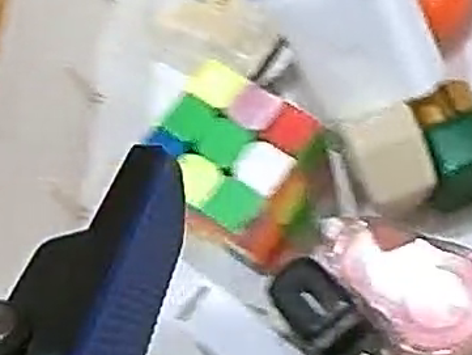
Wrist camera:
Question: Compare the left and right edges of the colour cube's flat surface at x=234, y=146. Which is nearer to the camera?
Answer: the right edge

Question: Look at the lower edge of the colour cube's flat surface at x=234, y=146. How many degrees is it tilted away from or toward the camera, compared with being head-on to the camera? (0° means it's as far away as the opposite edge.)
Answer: toward the camera by 25°

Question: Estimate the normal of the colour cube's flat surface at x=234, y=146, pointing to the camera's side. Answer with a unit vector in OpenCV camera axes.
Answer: (-0.20, -0.38, -0.90)

